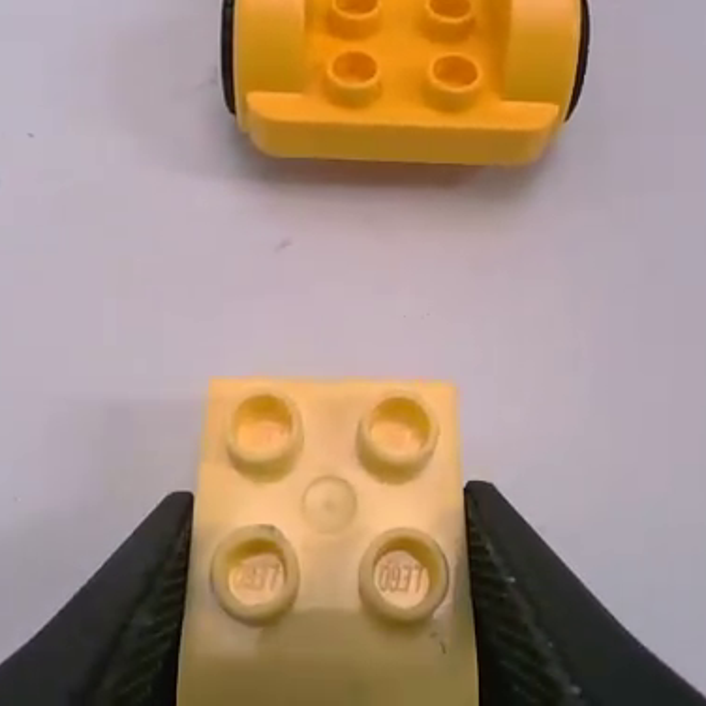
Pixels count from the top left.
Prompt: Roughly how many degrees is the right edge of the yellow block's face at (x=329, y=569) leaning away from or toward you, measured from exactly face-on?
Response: Away by 2°

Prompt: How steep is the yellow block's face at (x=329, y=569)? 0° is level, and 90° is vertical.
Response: 1°

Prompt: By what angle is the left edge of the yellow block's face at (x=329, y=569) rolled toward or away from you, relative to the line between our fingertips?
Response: Toward by 2°

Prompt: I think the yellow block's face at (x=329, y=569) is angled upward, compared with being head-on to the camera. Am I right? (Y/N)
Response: Y

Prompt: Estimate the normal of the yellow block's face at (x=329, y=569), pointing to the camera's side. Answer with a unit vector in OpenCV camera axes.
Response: x=0.06, y=-0.42, z=-0.91

